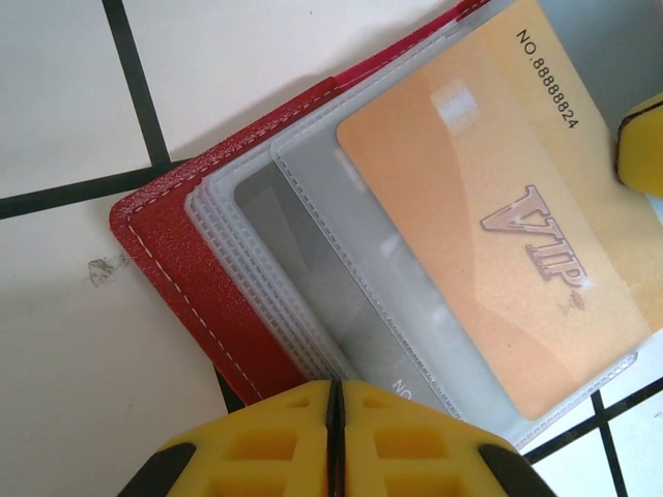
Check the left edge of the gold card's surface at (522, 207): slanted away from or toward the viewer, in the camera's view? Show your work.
Normal (right, down, forward): (0.17, 0.03, -0.98)
Result: toward the viewer
